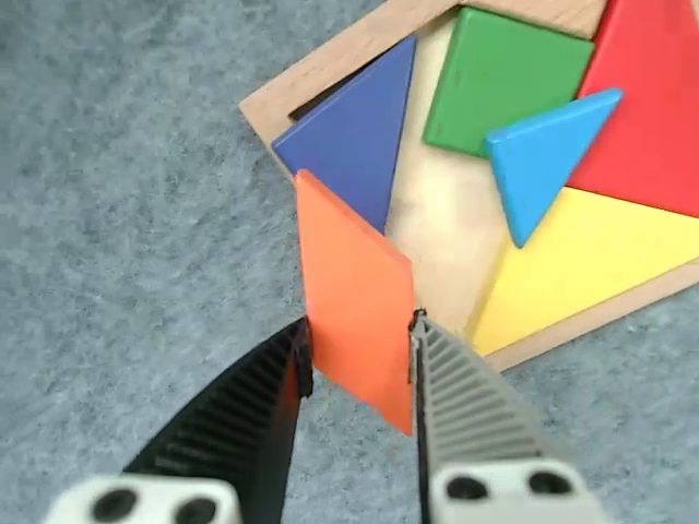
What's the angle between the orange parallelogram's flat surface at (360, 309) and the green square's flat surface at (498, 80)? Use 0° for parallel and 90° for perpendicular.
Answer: 15°
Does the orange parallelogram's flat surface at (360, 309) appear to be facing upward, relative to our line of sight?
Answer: no
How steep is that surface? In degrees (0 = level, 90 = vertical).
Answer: 16°
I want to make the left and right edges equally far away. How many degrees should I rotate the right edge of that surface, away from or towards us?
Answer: turn it 17° away from us
